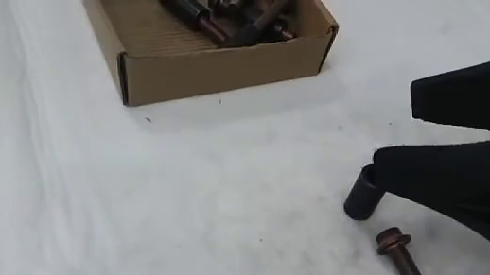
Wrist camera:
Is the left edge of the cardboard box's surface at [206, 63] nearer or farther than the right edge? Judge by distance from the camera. Nearer
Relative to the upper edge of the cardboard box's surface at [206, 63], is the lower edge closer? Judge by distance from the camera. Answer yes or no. No
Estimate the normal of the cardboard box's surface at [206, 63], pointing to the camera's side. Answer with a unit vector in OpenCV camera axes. (0.39, 0.70, -0.60)
